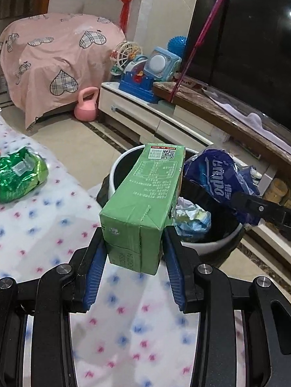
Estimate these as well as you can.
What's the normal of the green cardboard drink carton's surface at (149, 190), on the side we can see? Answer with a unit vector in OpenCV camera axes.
[0.00, -0.79, -0.62]
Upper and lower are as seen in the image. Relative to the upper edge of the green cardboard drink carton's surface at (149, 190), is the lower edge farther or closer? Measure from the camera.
closer
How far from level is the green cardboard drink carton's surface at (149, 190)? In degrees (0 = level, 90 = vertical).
14 degrees
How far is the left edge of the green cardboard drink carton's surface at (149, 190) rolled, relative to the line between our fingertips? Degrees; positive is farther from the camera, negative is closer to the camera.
3
